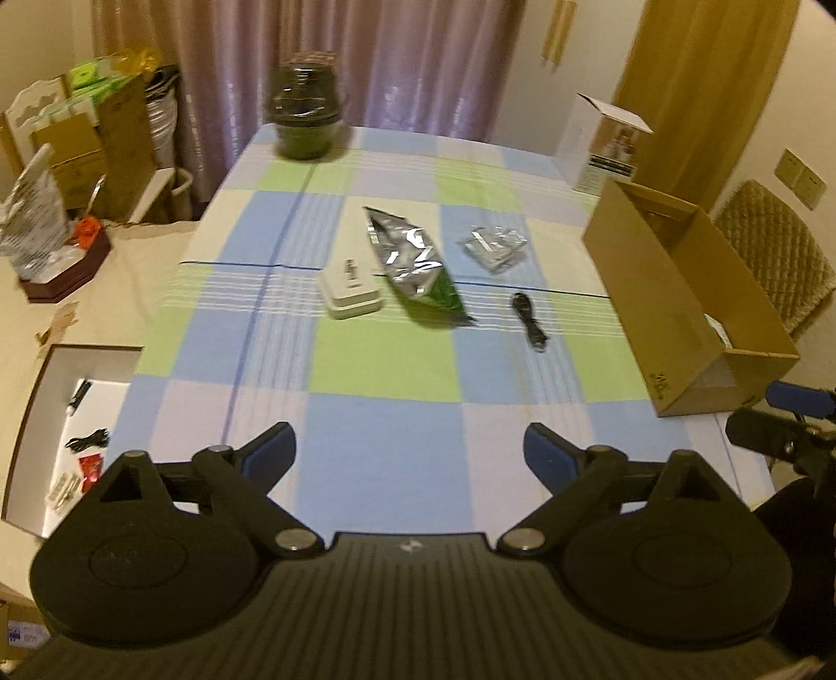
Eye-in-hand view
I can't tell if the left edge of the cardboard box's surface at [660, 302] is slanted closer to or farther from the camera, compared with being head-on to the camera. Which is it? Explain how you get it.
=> Normal (right, down, forward): x=-0.99, y=-0.04, z=-0.11
Result: farther
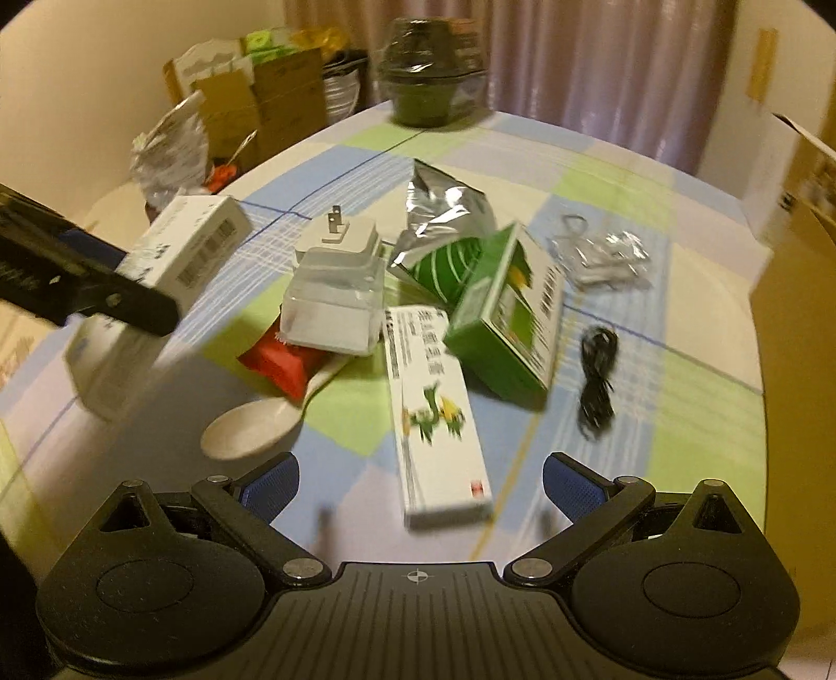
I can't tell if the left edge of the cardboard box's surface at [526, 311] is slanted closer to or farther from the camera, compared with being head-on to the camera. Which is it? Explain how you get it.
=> Normal (right, down, forward): x=0.62, y=-0.36, z=-0.70
Result: closer
